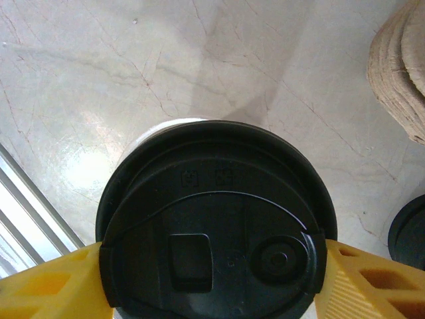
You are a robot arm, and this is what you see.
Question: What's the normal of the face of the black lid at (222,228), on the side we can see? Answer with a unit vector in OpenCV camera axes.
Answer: x=-0.02, y=0.15, z=-0.99

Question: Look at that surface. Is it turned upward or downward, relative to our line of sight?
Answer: downward

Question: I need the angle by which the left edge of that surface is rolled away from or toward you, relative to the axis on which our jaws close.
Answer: away from me by 1°

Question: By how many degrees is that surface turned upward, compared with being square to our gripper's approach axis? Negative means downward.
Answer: 18

